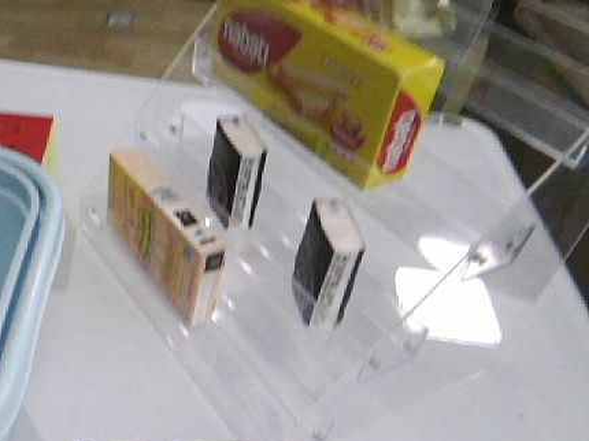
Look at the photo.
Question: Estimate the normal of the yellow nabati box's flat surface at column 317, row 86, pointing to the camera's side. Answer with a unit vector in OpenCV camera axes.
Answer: x=-0.77, y=0.27, z=-0.58

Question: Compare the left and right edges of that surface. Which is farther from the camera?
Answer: the left edge

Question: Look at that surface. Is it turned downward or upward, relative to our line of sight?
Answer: downward

